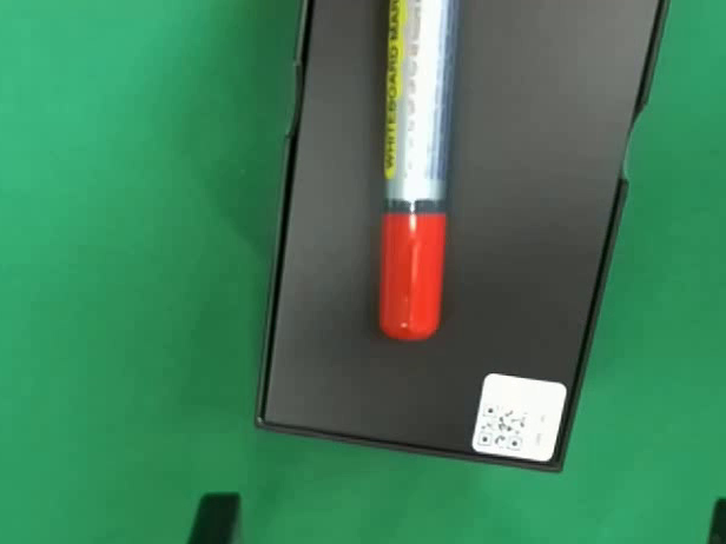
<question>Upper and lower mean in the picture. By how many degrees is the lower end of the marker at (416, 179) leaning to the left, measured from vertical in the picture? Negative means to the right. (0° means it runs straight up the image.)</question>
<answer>3</answer>
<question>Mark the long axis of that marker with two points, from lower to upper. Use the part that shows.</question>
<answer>(407, 340) and (425, 0)</answer>
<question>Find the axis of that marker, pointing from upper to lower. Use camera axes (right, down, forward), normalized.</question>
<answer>[-0.03, 1.00, 0.07]</answer>
